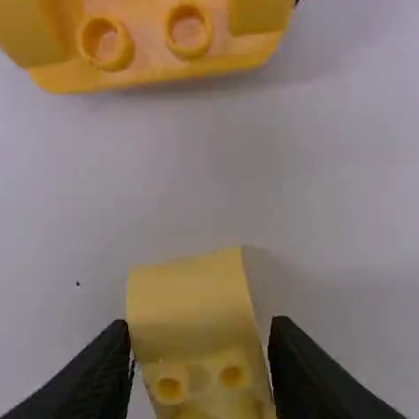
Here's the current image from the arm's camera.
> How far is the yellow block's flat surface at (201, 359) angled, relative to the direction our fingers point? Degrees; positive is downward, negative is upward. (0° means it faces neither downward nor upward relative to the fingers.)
-14
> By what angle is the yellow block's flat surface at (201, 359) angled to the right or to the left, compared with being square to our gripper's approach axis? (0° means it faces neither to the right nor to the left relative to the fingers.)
1 degree left
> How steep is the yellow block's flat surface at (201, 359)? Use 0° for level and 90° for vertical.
4 degrees
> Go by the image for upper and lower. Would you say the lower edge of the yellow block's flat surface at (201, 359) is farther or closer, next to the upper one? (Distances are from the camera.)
farther
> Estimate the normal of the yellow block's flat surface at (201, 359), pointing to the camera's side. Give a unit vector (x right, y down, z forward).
(0.00, 0.21, -0.98)
